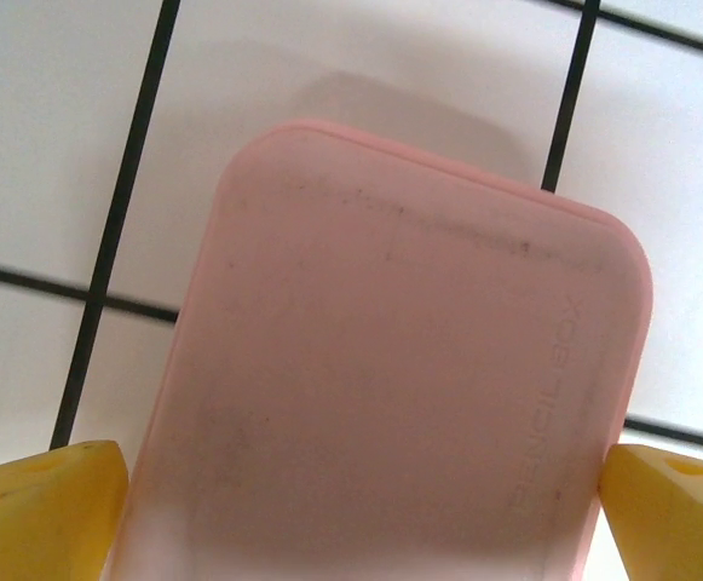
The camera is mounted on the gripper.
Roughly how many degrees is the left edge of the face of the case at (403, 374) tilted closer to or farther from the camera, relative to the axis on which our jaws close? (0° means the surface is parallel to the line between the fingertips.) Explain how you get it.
Normal (right, down, forward): x=0.07, y=0.04, z=-1.00
Line between the fingertips: x=1.00, y=0.00, z=-0.02
Result: Closer by 5°
